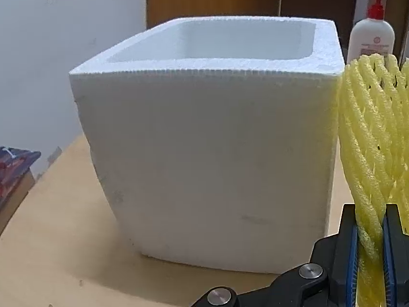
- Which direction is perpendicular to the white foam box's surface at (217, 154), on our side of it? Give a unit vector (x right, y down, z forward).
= [-0.30, 0.56, -0.77]
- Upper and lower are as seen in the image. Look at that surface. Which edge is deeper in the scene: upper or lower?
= the lower edge
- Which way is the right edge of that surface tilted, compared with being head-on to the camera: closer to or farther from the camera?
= closer to the camera
